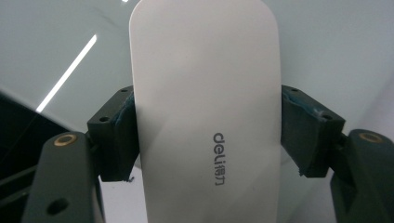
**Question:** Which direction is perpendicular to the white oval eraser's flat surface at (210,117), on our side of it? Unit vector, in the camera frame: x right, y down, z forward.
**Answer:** [0.10, 0.12, -0.99]

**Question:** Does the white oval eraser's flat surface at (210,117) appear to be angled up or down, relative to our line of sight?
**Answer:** down

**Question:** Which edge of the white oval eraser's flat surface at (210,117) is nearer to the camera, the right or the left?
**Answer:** the left edge

